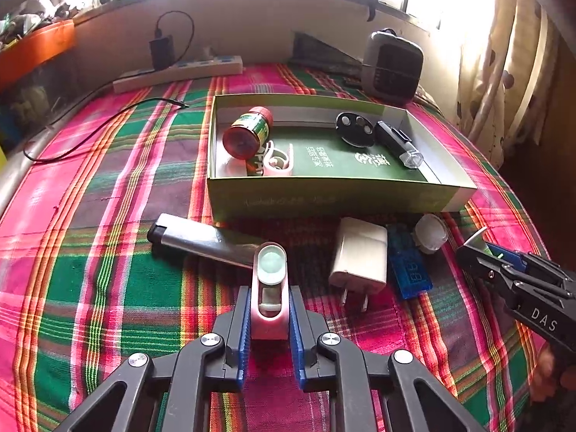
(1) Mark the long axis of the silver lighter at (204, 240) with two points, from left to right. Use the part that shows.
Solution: (150, 223) and (259, 256)
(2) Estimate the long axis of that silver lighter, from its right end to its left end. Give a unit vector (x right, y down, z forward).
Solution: [-0.97, -0.25, 0.04]
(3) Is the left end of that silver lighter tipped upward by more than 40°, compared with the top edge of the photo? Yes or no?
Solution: No
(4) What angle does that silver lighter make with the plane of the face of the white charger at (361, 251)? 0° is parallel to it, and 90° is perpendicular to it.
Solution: 2°
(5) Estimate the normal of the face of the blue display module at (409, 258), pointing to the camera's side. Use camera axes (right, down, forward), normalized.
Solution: [0.18, -0.64, -0.75]
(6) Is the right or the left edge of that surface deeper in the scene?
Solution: Right
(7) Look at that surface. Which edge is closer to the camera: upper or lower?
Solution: Lower
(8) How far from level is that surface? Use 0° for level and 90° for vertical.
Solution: 3°
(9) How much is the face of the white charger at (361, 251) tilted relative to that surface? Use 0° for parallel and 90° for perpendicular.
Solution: 5°
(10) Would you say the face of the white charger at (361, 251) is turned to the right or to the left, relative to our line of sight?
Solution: Right
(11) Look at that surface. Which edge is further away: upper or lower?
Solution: Upper
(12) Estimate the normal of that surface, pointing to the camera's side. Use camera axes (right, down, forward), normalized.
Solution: [0.10, -0.62, -0.78]
